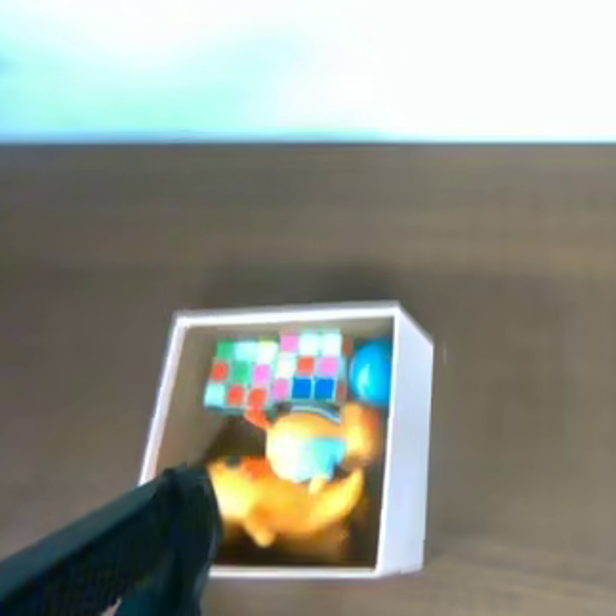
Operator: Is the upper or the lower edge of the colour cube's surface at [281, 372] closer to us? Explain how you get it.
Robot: Normal (right, down, forward): x=-0.40, y=-0.37, z=-0.84
Result: Lower.
